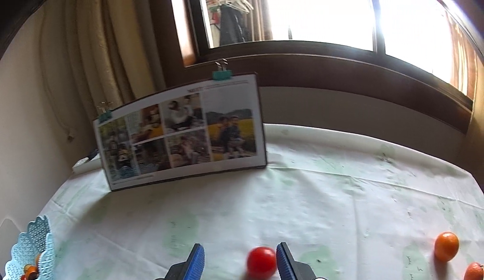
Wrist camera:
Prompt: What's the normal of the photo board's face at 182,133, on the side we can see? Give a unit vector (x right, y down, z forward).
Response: x=0.01, y=0.13, z=-0.99

